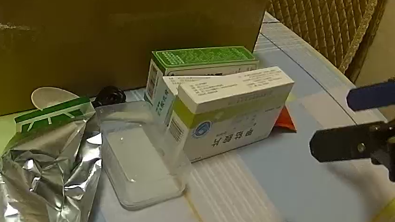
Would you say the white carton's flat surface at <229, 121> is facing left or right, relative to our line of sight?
Right
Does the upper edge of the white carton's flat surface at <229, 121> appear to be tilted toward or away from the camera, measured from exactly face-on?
Toward the camera
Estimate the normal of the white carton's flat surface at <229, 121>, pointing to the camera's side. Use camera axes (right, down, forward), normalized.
(0.54, 0.65, -0.54)
